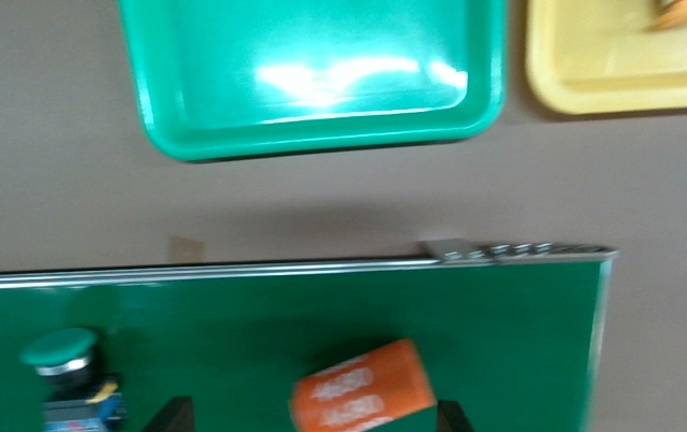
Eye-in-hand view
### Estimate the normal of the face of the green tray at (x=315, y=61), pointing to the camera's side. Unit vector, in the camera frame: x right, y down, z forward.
(-0.01, 0.13, -0.99)

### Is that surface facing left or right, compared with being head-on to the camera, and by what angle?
4 deg left

